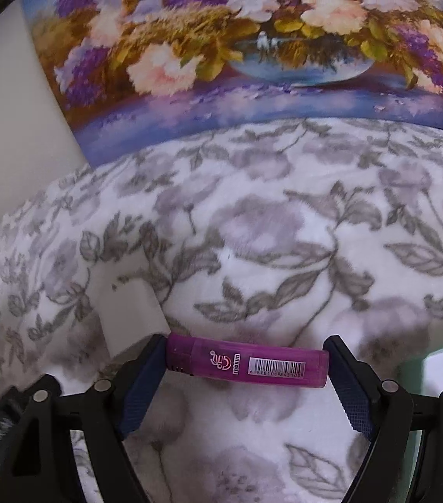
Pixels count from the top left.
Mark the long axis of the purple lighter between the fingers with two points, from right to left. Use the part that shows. (328,371) and (163,349)
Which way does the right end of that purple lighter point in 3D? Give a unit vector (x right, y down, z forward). (0.97, 0.08, -0.22)
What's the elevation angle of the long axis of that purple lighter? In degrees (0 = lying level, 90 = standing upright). 5 degrees
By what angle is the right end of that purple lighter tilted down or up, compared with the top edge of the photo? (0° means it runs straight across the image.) down by 7 degrees
